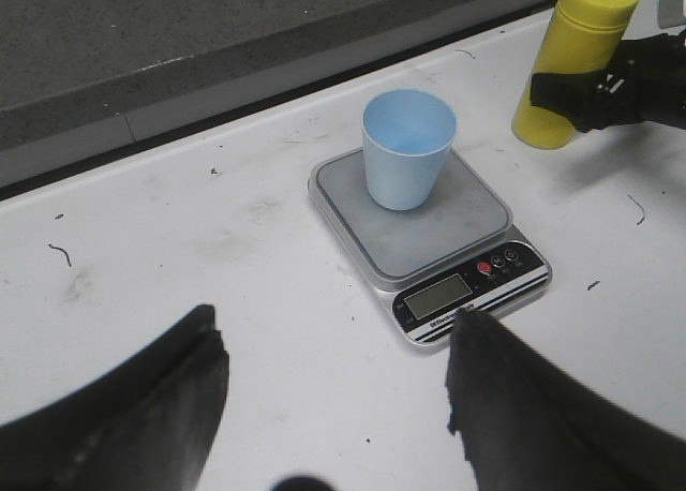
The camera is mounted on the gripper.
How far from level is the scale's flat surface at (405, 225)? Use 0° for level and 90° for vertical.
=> 1°
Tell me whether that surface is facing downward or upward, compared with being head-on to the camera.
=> up
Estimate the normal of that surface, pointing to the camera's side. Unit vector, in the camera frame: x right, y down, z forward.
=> [0.03, -0.56, -0.83]
